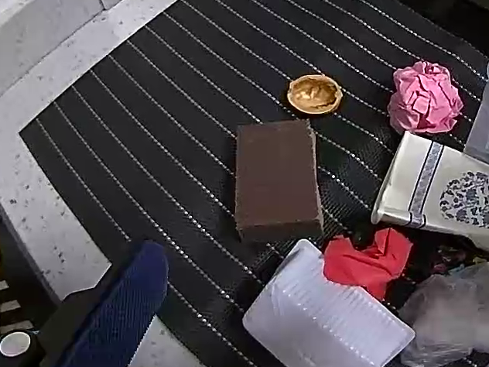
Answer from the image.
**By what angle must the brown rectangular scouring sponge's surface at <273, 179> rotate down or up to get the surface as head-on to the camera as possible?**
turn it 28 degrees down

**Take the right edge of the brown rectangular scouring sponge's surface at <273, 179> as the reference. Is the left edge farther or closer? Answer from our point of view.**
farther

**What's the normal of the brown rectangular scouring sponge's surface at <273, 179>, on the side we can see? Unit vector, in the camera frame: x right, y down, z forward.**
[-0.19, -0.46, -0.87]

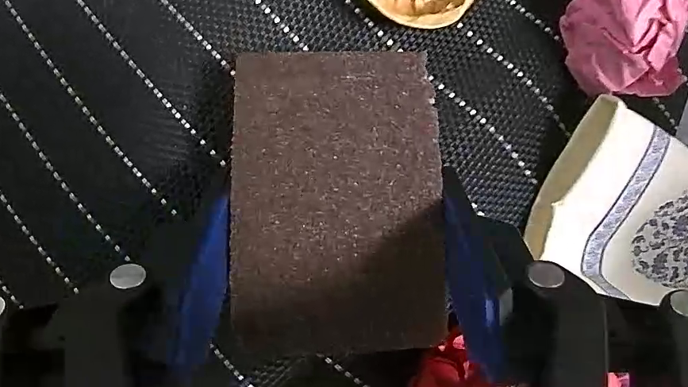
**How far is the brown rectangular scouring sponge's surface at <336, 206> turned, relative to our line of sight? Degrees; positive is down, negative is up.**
-4

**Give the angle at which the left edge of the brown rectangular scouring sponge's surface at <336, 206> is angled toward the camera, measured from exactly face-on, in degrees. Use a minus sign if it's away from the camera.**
2

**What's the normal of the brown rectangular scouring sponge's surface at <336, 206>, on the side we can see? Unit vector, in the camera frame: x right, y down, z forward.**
[0.05, -0.10, -0.99]

